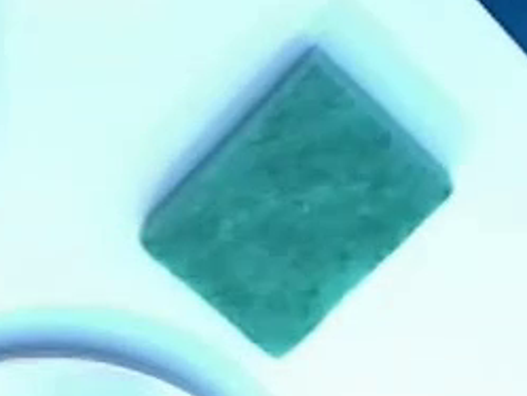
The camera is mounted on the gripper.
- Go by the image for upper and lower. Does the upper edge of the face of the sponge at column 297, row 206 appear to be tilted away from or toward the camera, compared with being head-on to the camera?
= Toward the camera
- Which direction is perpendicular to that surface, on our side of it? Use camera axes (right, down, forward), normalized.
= x=-0.01, y=0.33, z=-0.94
